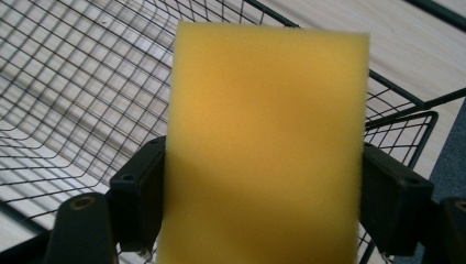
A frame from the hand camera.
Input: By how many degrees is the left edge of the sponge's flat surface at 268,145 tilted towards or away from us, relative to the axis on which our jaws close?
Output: away from us by 1°
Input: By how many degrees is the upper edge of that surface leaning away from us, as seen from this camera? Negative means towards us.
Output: -3
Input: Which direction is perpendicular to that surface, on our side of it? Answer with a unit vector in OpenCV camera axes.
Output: x=0.00, y=0.00, z=-1.00
